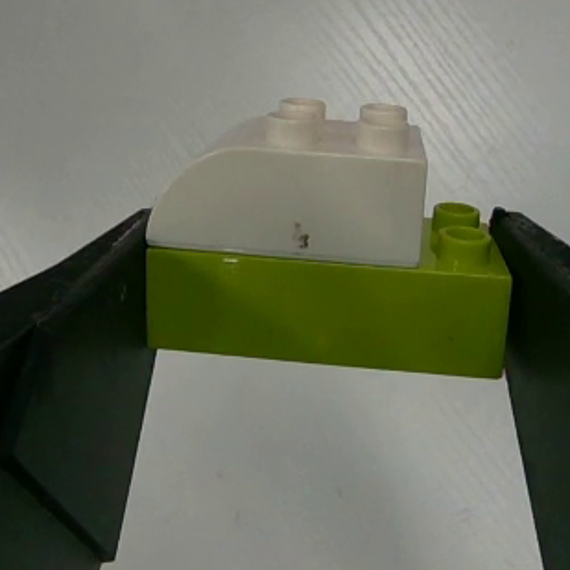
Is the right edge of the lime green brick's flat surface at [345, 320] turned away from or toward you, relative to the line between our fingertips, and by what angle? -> 4 deg toward.
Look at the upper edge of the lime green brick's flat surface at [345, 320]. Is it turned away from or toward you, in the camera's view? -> Toward.
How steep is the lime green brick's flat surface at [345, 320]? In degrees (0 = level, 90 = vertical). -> 29 deg.
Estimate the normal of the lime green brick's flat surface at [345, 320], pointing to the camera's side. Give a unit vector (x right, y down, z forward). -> (-0.14, 0.44, -0.88)
